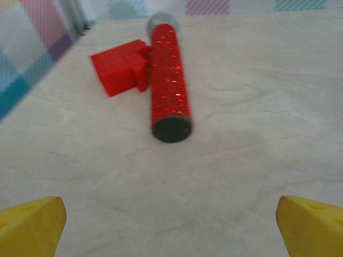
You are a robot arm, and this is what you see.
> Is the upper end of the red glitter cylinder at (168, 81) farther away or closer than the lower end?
farther away
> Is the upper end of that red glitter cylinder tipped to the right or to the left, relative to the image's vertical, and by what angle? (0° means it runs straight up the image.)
5 deg left
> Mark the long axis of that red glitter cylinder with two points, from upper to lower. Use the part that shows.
(162, 12) and (173, 142)
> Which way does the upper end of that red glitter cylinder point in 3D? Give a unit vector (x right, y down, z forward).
x=-0.06, y=-0.77, z=0.64
